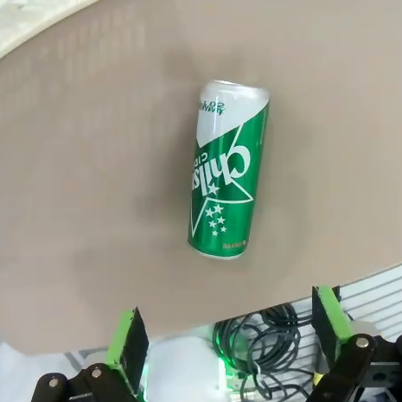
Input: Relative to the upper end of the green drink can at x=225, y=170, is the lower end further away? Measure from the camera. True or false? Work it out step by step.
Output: Ends: lower x=213, y=257; upper x=236, y=83
Axis, upper to lower (right, down, forward): [-0.09, 0.92, 0.38]
Result: true
